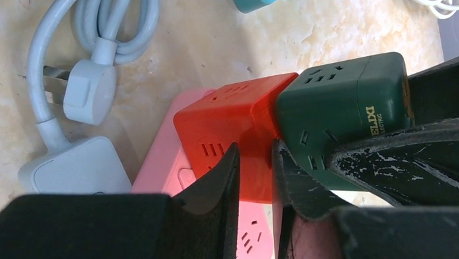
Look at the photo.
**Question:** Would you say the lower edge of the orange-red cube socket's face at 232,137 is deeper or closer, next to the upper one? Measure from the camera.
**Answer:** deeper

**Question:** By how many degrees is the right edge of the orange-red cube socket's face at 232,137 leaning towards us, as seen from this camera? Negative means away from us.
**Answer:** 36

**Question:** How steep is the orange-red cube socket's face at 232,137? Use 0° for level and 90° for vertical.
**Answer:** 67 degrees

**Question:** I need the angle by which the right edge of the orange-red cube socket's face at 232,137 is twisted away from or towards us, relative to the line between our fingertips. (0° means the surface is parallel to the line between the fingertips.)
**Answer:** 29 degrees towards us

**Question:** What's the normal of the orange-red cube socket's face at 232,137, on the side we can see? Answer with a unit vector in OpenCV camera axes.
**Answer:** (-0.56, 0.36, -0.75)

